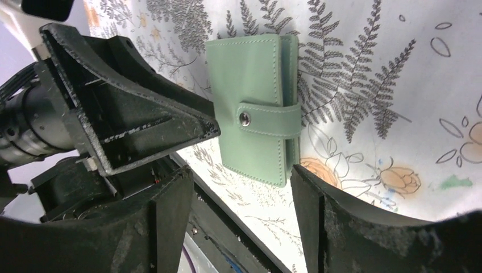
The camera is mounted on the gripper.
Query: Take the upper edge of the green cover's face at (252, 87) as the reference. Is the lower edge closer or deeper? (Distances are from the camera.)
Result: Deeper.
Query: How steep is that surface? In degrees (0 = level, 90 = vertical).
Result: 3°.
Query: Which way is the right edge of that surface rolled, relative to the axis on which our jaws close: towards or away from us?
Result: Towards.
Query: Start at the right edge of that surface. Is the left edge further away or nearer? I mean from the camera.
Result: Further away.
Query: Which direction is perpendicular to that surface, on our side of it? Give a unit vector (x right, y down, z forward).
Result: [-0.70, 0.32, -0.64]
